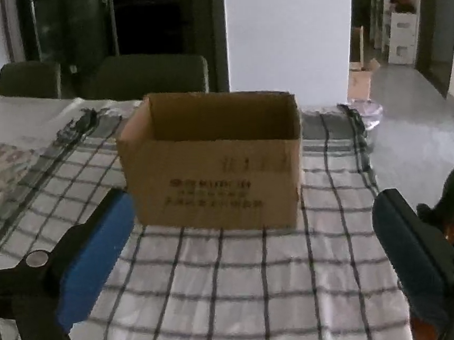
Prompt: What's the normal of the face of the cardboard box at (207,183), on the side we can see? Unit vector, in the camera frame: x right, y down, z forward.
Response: [-0.10, 0.61, -0.78]

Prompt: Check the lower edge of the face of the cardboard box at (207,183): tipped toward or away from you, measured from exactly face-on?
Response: away

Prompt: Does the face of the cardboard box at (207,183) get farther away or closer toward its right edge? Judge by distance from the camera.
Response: closer

